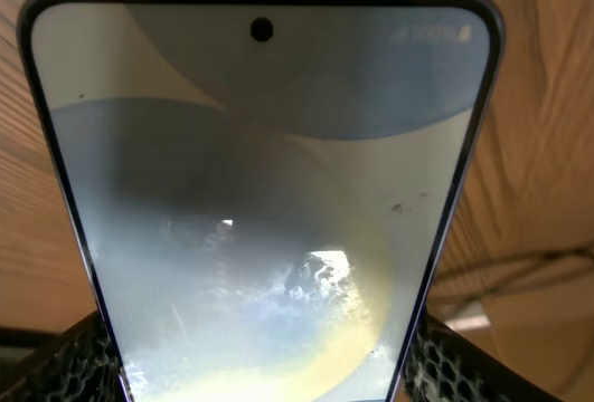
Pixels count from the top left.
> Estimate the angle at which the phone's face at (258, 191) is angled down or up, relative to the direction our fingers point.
Down by 1 deg.
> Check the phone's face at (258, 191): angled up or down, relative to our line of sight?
Down.
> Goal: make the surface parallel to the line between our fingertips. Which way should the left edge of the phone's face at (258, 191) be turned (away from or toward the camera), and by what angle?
Turn it toward the camera by 1 deg.
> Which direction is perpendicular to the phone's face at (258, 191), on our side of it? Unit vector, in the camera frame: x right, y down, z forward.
x=0.06, y=0.45, z=-0.89
